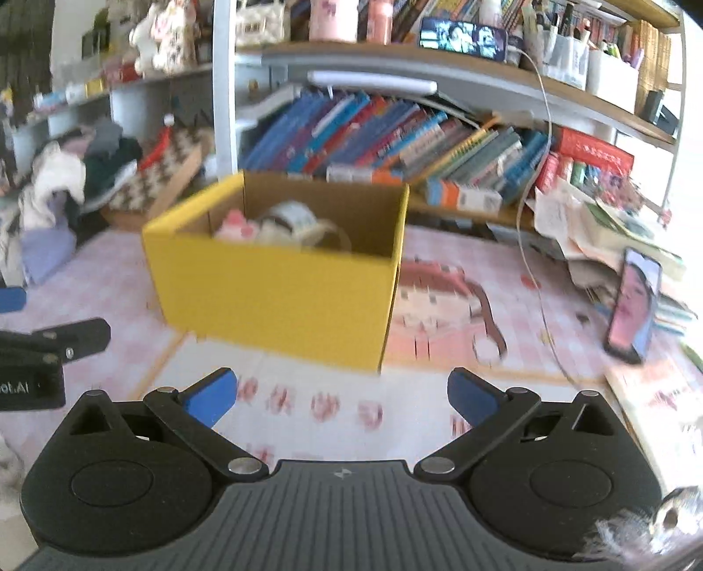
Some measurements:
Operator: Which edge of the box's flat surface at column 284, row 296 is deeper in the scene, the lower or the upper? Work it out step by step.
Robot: Normal (right, down, forward): [-0.19, 0.54, -0.82]
Result: lower
